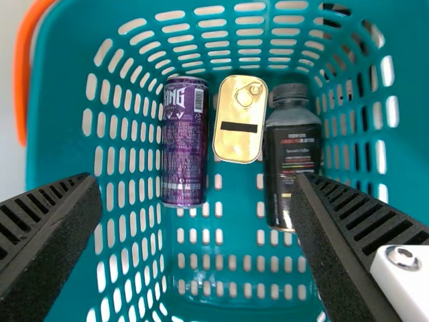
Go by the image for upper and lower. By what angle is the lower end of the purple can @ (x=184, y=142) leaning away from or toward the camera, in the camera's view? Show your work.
Ends: lower (x=183, y=207); upper (x=185, y=76)
Axis, upper to lower (right, down, forward): [-0.02, 1.00, 0.09]
Result: Away from the camera by 2 deg.
